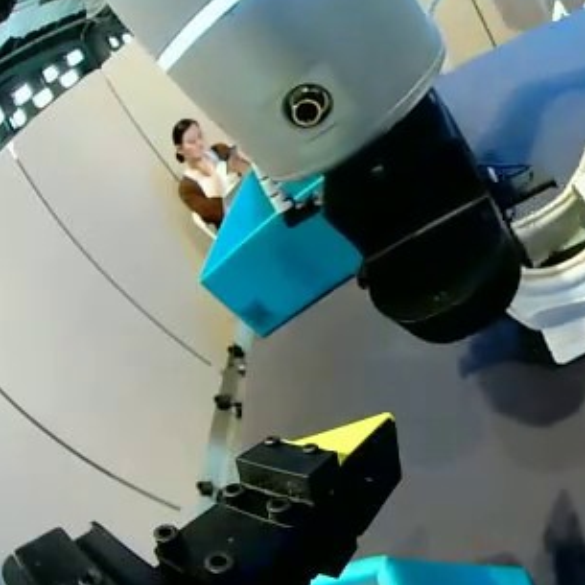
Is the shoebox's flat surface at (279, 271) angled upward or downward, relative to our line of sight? Downward
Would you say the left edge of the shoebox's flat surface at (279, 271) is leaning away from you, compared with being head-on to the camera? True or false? True
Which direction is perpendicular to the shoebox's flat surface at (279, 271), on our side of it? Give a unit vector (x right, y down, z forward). [-0.07, 0.66, -0.75]
